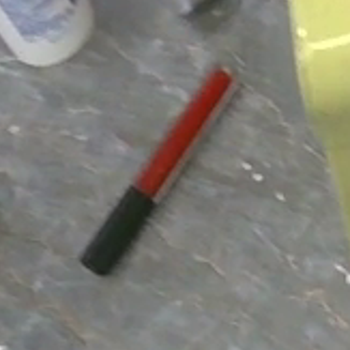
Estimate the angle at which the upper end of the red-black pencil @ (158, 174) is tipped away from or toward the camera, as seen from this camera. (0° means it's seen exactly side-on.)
14° away.
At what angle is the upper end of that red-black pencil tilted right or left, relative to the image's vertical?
34° right.
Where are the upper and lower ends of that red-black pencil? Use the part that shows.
(227, 71) and (93, 272)
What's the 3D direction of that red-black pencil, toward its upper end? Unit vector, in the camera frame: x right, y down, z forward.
[0.55, -0.80, 0.24]
